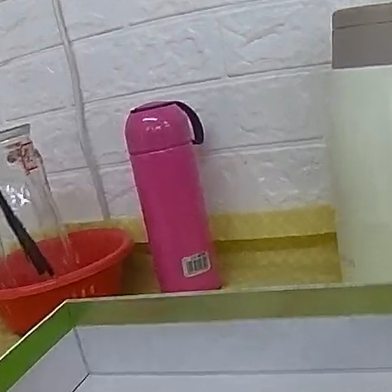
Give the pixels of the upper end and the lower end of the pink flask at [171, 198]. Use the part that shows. [155, 102] and [189, 294]
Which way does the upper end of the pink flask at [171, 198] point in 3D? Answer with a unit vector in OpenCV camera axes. x=-0.17, y=-0.97, z=-0.15
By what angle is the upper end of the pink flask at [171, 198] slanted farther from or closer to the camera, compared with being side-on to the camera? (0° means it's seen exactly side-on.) 9 degrees closer to the camera.
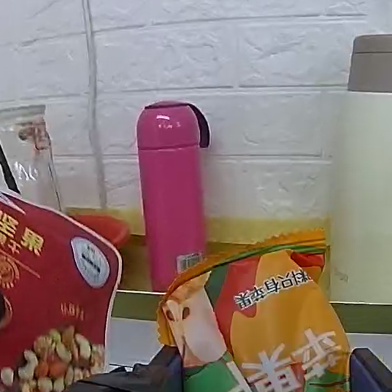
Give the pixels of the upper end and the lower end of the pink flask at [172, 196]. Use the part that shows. [170, 101] and [177, 291]
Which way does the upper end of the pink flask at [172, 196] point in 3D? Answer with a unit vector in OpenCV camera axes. x=-0.03, y=-0.98, z=-0.18
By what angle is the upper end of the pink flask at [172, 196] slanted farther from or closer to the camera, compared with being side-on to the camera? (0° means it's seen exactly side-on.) 11 degrees closer to the camera.
